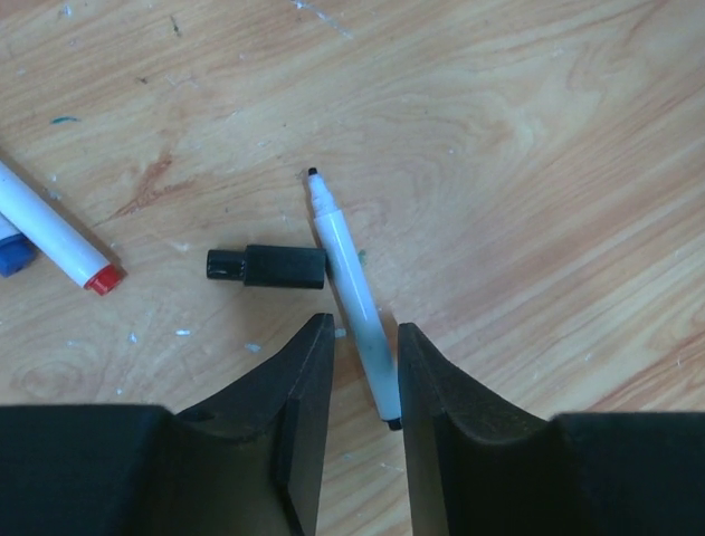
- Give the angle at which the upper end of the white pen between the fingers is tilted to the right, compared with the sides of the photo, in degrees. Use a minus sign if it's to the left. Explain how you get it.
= Ends: upper <312, 168>; lower <400, 428>
Result: -19
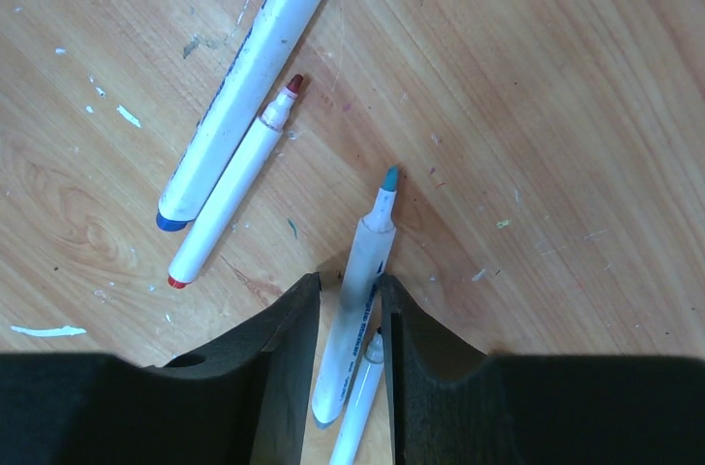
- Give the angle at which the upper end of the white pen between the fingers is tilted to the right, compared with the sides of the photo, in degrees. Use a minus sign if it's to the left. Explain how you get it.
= Ends: upper <393, 166>; lower <321, 428>
Result: 15
